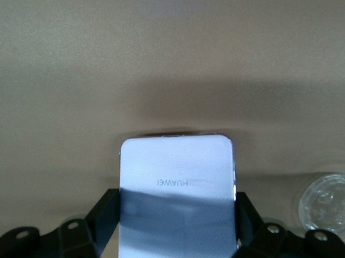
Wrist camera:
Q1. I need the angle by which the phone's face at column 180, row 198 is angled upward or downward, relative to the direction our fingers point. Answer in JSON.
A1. {"direction": "up", "degrees": 17}

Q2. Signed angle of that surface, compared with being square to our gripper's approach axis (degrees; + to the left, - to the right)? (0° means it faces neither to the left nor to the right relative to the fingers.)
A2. 8

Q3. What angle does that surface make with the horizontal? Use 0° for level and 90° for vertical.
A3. 23°

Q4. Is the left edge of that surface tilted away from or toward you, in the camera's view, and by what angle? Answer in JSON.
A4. {"direction": "away", "degrees": 11}

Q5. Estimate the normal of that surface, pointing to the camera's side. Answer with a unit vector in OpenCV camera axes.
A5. (-0.22, -0.11, -0.97)

